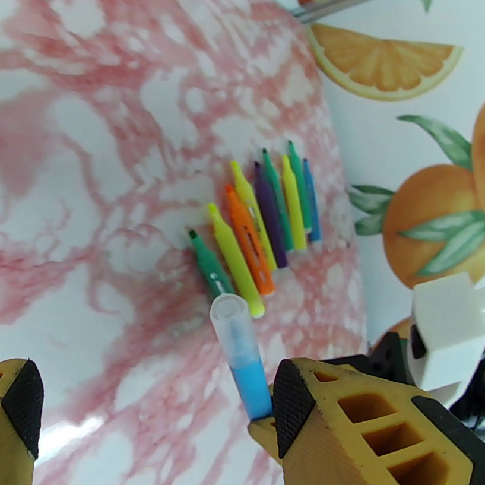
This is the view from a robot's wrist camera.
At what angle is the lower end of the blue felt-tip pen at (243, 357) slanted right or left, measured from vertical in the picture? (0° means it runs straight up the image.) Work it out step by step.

Ends: lower (261, 418); upper (223, 294)
Result: right by 17°

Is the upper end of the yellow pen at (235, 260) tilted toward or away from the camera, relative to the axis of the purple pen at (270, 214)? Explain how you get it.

Ends: upper (209, 203); lower (260, 316)
Axis, lower to upper (right, down, forward): x=-0.38, y=-0.84, z=-0.39
Other ends: upper (256, 162); lower (283, 267)
Other axis, lower to upper: x=-0.26, y=-0.96, z=-0.13
Result: toward

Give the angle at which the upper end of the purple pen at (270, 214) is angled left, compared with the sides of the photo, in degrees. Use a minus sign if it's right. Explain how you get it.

Ends: upper (256, 162); lower (283, 267)
Result: 15

